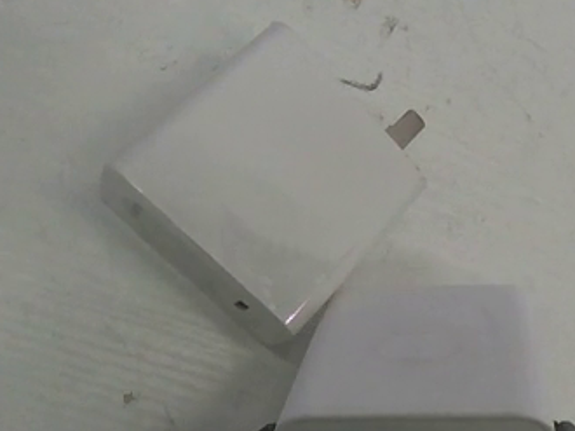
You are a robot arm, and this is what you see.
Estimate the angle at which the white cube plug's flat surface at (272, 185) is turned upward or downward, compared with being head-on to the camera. 18 degrees up
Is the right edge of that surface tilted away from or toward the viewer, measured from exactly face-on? Away
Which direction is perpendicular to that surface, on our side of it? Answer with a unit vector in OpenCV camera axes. [0.28, -0.26, -0.92]
